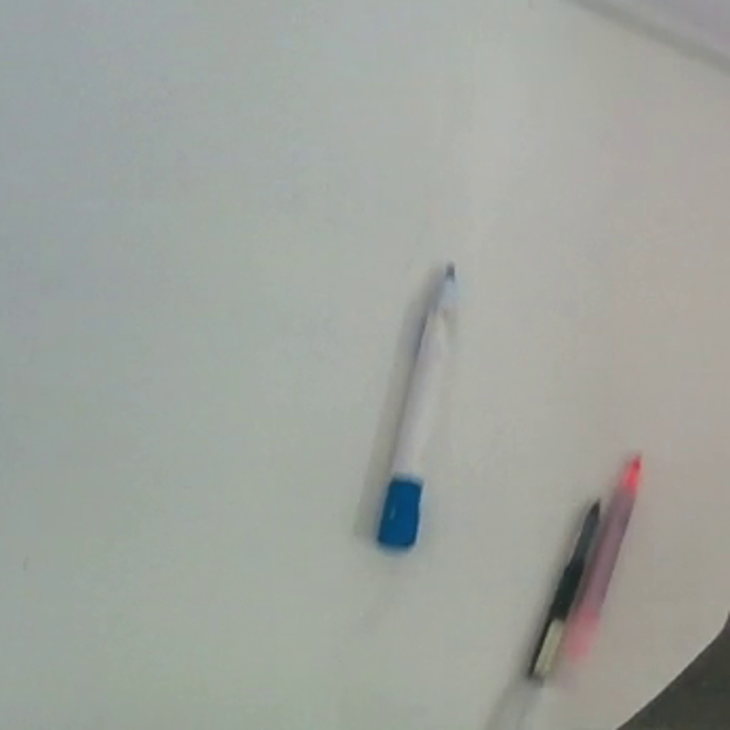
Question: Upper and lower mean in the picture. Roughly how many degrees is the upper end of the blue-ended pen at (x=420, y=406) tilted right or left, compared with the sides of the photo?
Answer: right by 11 degrees

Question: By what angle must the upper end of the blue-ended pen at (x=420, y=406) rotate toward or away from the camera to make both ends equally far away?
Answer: turn it toward the camera by 33 degrees

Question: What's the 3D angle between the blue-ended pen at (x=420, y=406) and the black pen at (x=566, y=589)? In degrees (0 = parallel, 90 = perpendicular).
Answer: 14 degrees

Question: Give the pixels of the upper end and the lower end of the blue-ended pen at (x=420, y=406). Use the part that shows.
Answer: (x=449, y=265) and (x=392, y=548)

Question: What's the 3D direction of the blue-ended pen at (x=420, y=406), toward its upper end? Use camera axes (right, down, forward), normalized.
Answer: (0.20, -0.80, 0.56)

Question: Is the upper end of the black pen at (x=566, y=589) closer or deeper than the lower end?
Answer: deeper

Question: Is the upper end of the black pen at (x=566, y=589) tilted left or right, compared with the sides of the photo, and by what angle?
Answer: right by 20 degrees

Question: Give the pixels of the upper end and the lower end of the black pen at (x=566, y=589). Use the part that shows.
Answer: (x=598, y=501) and (x=534, y=680)

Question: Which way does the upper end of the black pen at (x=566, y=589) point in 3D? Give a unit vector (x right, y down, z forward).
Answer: (0.42, -0.71, 0.56)

